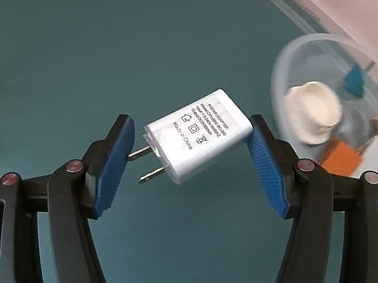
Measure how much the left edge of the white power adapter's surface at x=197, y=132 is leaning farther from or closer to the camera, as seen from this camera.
5° closer to the camera

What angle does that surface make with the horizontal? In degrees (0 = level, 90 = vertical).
6°

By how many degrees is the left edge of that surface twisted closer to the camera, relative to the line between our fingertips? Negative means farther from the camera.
3

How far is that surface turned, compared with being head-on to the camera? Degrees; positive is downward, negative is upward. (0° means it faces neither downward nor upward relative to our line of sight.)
-22

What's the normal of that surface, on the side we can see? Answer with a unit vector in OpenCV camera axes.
(0.05, -0.33, -0.94)

